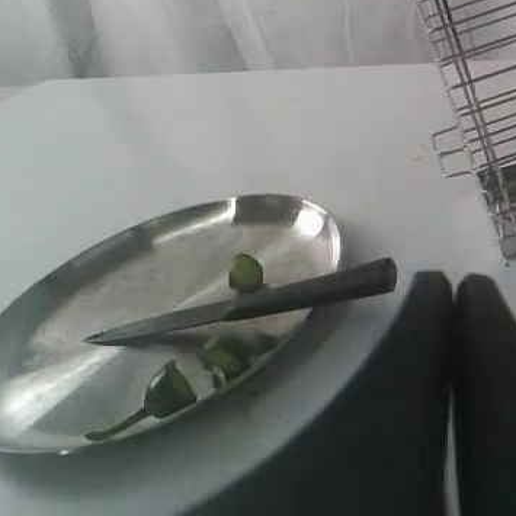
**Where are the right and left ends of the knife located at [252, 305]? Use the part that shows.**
[397, 274] and [86, 341]

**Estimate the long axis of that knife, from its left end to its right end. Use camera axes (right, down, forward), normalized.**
x=0.83, y=-0.18, z=-0.54

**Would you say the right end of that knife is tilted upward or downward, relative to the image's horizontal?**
up

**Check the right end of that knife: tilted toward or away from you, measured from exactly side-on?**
toward

